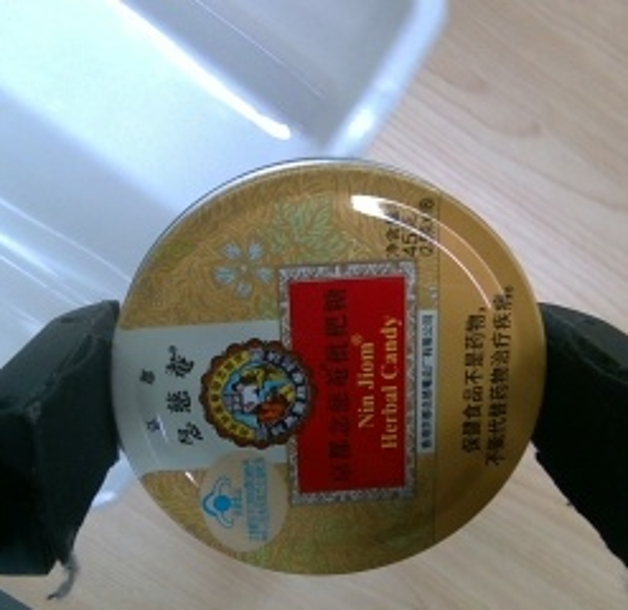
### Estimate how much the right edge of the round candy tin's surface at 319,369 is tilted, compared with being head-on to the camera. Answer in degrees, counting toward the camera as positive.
-6

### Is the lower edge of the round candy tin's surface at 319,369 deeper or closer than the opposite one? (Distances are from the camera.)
Deeper

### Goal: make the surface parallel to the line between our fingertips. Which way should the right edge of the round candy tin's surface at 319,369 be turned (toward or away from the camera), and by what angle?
Turn it 1° toward the camera

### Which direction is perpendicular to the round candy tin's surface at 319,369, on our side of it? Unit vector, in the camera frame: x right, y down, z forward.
x=0.09, y=0.17, z=-0.98

